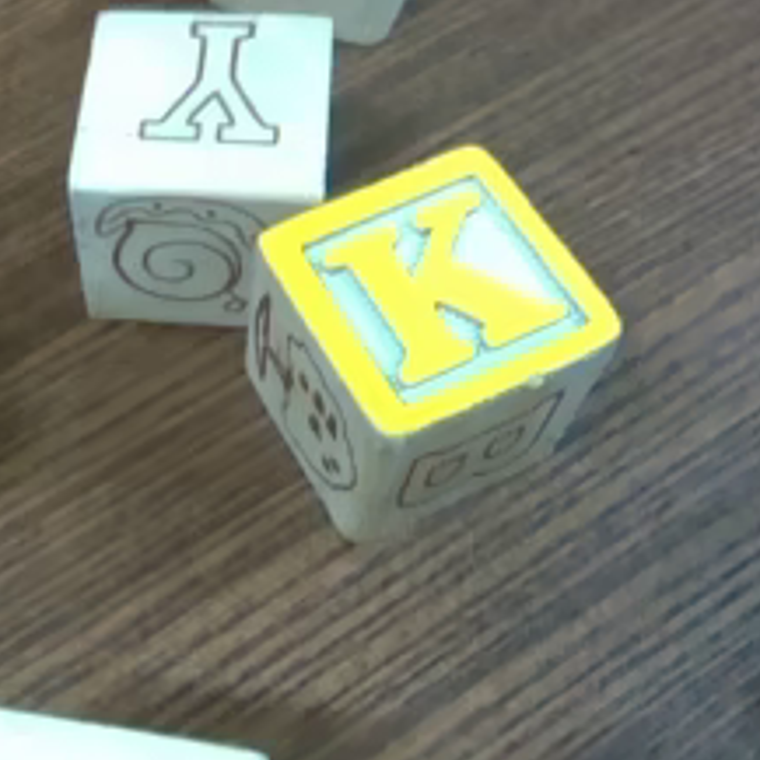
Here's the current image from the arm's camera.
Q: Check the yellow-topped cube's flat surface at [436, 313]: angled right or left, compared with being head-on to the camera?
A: Right.
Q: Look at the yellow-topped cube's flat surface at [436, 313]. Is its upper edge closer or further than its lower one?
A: Further.
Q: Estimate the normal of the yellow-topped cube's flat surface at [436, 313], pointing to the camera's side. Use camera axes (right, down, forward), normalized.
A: x=0.10, y=-0.49, z=-0.87
